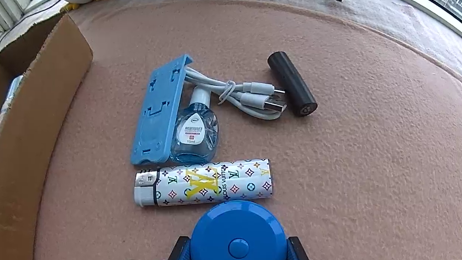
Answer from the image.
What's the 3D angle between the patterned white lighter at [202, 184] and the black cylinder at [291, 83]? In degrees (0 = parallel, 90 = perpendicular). 79 degrees
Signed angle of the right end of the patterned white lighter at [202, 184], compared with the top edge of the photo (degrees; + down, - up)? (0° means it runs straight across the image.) -5
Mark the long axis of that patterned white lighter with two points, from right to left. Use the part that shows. [272, 178] and [133, 191]
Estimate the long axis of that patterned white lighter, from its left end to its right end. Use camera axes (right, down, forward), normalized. (1.00, -0.09, 0.00)
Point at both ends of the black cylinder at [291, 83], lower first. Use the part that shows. [307, 115] and [275, 52]
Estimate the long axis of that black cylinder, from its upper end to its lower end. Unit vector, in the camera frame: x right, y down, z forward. (0.27, 0.86, -0.44)
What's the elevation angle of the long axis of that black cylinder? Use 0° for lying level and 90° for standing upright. 3 degrees
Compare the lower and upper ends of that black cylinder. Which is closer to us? the lower end
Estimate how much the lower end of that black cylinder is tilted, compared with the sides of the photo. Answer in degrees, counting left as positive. -27
